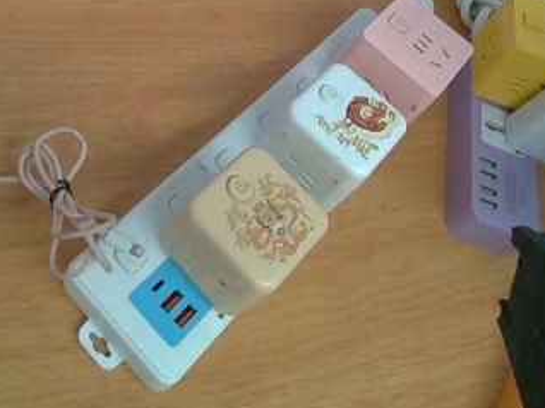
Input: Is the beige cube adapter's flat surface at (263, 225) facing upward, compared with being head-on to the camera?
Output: yes
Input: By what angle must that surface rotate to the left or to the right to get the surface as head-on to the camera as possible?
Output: turn it left by 21 degrees
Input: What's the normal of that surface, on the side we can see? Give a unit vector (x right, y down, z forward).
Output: x=0.36, y=-0.35, z=-0.87
